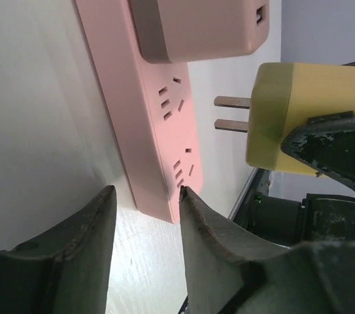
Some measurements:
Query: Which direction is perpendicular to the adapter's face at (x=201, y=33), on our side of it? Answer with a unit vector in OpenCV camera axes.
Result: (-0.41, 0.55, -0.73)
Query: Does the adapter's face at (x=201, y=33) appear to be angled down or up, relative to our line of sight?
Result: down
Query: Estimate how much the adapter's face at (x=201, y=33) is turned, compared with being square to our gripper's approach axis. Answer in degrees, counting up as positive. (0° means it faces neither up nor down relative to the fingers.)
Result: 12
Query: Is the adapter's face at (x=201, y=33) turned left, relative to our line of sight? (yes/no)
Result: yes
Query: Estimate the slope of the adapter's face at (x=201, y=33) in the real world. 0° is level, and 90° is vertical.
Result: 88°
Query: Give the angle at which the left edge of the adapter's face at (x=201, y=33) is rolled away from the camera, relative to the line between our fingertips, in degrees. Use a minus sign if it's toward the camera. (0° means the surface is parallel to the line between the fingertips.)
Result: 29
